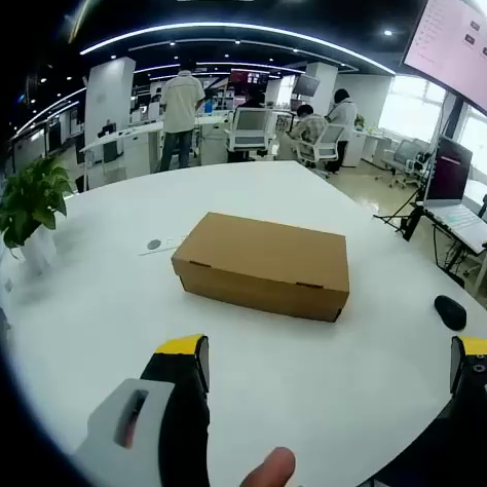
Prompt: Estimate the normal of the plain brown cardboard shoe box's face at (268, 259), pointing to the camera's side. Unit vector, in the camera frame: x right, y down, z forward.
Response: [-0.03, -0.80, -0.60]

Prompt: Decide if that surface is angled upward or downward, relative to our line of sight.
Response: Up

